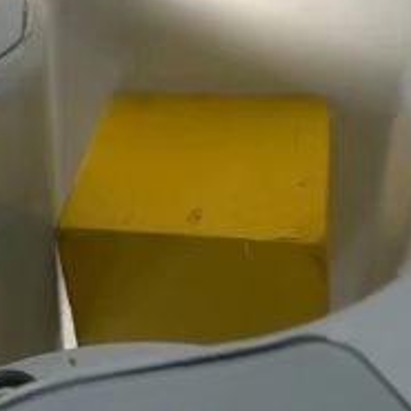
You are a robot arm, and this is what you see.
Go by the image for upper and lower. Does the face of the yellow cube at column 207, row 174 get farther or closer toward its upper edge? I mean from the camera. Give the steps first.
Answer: Normal (right, down, forward): [-0.03, -0.78, -0.62]
Result: farther
